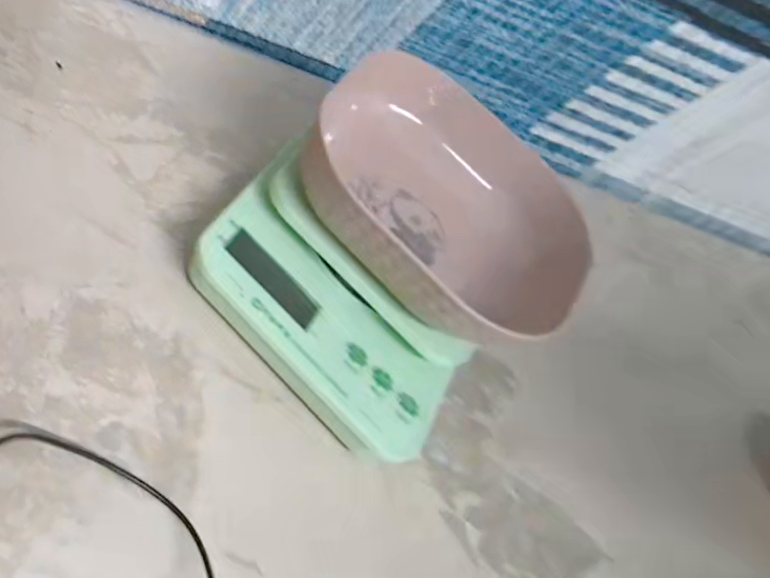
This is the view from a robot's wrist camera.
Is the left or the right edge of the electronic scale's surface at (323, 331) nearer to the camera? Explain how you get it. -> Normal (right, down, forward): x=0.67, y=-0.46, z=-0.58
Result: the left edge
